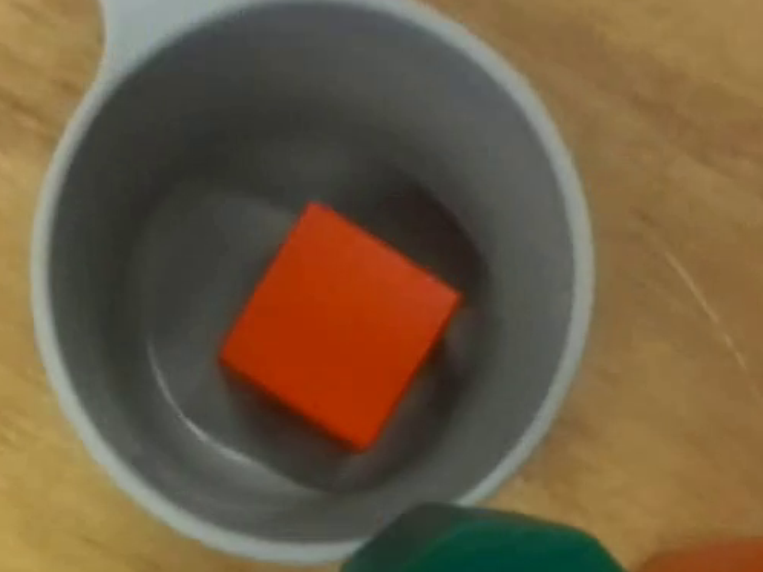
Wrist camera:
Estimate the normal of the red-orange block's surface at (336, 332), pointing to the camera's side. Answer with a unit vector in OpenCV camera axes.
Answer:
(0.09, -0.12, -0.99)
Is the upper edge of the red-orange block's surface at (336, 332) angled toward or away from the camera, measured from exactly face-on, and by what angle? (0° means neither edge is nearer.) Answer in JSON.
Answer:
{"direction": "away", "degrees": 5}
